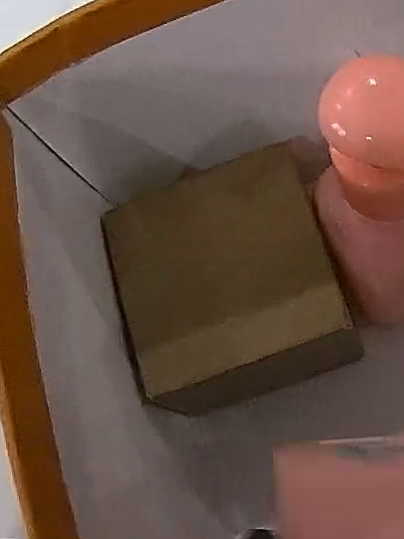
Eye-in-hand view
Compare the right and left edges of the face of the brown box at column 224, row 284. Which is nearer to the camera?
The right edge

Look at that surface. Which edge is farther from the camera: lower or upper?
The upper edge

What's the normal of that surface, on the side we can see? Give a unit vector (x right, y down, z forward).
x=-0.27, y=-0.30, z=-0.91

